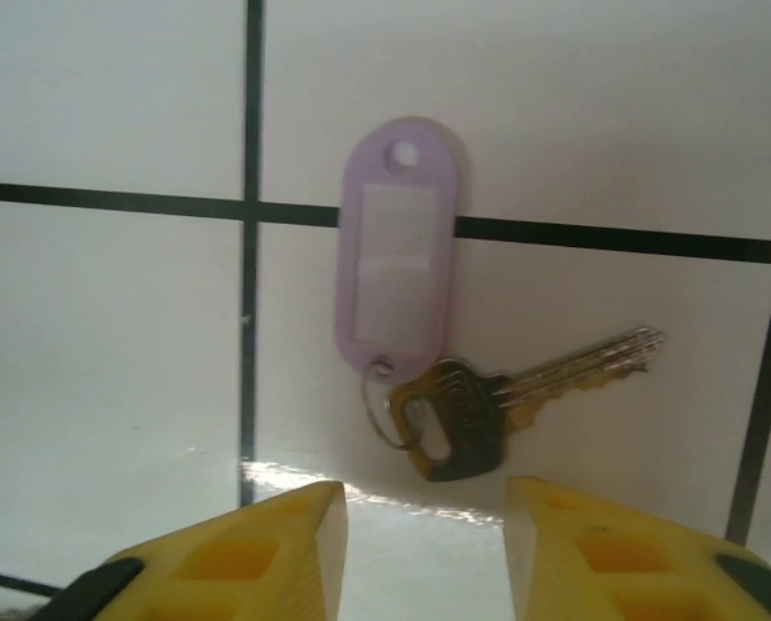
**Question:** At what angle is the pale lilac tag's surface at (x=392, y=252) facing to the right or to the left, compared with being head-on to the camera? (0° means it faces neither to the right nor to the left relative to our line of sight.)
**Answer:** To the left by 13°.

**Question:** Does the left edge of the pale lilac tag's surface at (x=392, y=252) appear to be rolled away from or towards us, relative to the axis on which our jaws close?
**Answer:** Away from us.

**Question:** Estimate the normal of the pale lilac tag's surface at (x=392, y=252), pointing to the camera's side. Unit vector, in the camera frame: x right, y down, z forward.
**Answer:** [-0.25, 0.16, -0.96]

